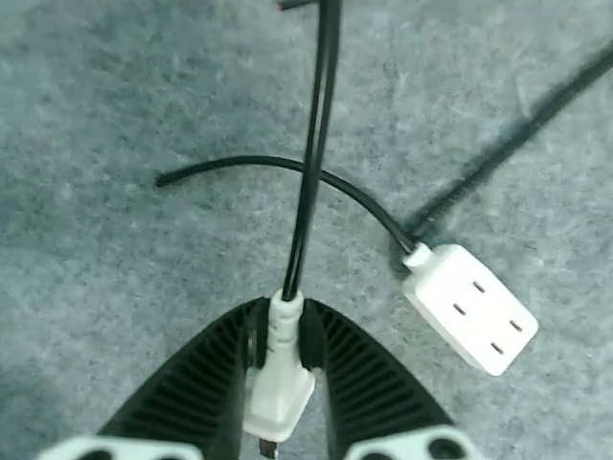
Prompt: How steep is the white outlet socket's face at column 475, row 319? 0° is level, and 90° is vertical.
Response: 14°

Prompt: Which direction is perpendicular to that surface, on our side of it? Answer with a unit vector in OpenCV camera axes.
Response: x=0.05, y=-0.01, z=-1.00

